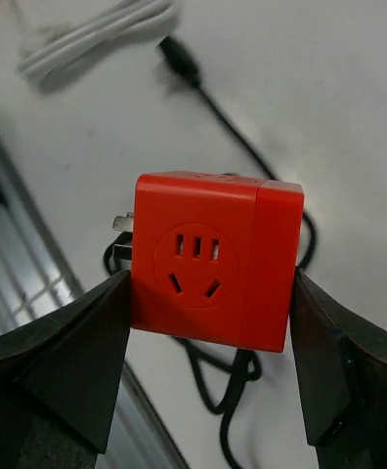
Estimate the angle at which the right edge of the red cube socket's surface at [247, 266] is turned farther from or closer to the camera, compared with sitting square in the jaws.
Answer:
8 deg closer
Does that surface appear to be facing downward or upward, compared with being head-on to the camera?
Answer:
Down
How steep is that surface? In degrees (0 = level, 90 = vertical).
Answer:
19 deg
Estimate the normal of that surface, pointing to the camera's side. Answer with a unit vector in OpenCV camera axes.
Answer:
x=-0.23, y=0.16, z=-0.96
